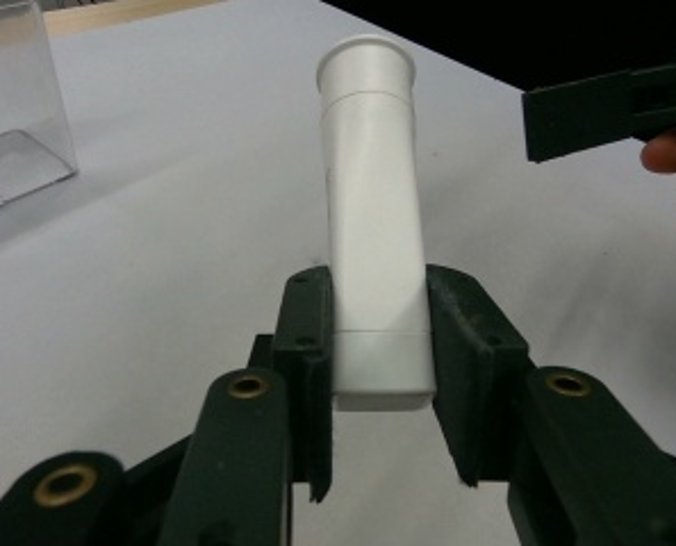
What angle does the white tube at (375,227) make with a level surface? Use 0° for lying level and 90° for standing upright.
19°.
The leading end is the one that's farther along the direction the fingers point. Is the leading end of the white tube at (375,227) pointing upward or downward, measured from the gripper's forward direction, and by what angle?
Up by 47°.
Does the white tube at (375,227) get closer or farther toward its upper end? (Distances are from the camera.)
Farther.
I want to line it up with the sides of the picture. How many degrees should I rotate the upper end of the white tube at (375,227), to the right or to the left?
Turn it right by 3°.
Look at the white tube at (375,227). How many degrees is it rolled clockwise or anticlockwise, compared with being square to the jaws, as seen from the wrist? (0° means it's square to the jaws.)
Anticlockwise by 1°.
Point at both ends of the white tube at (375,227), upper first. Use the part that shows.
(364,34) and (384,409)
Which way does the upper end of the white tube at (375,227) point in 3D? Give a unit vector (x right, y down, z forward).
x=-0.01, y=-0.90, z=0.43
